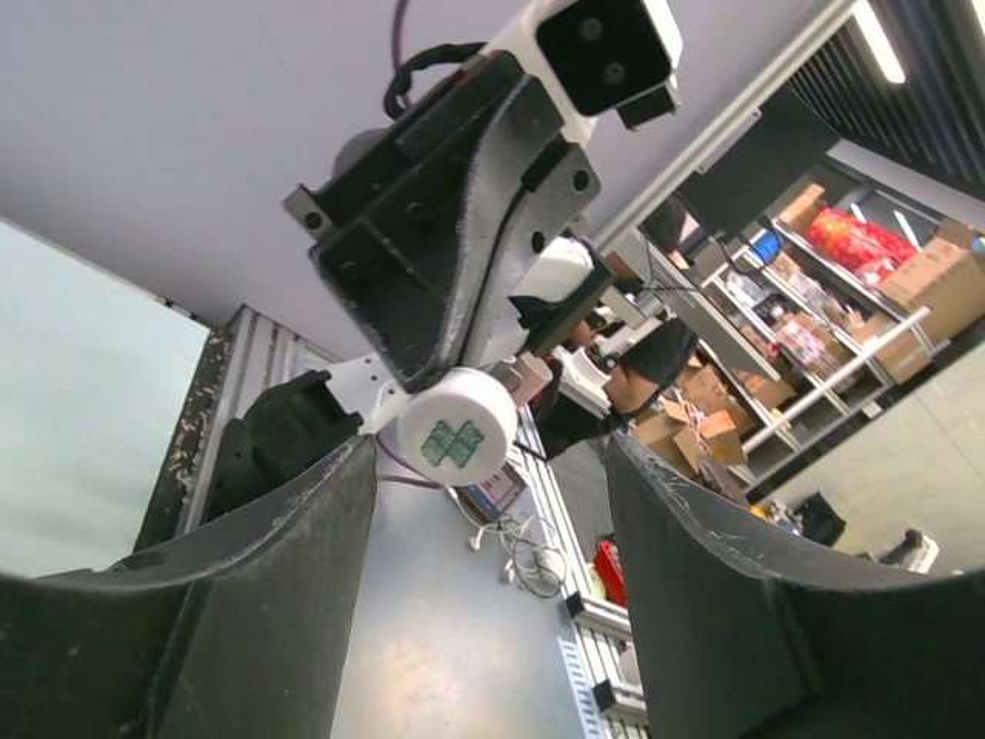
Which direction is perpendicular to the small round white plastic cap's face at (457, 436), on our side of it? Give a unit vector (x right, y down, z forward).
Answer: [-0.16, 0.40, -0.90]
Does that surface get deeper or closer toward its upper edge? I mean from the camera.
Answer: closer
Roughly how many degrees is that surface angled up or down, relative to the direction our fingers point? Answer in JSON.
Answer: {"direction": "up", "degrees": 26}
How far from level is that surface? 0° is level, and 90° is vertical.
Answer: 87°
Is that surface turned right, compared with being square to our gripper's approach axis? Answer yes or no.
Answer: no
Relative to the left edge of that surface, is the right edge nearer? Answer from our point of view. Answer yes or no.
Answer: yes
